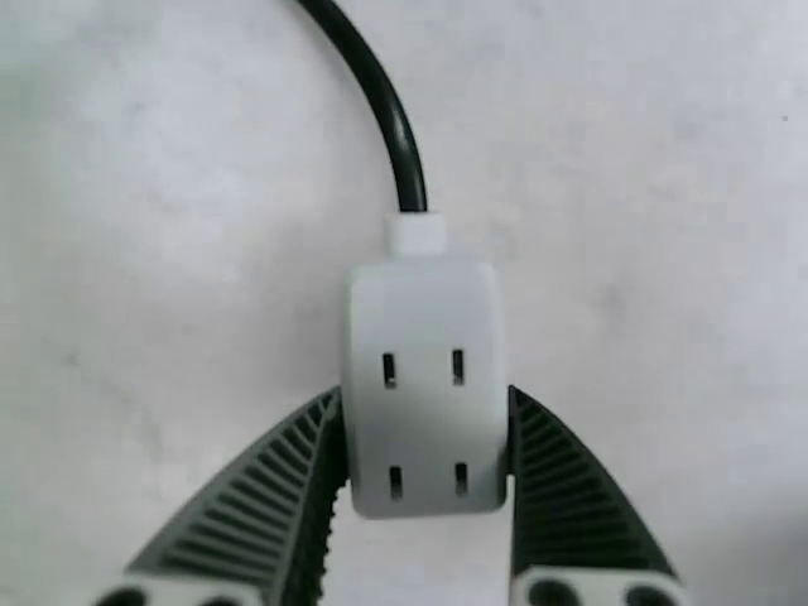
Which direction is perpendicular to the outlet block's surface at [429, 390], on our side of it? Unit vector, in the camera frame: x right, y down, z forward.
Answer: [0.00, 0.12, -0.99]
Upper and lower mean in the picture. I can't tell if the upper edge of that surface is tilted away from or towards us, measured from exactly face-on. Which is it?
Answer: towards
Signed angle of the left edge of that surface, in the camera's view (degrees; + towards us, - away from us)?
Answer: 2
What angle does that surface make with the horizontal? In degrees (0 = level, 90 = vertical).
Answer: 27°
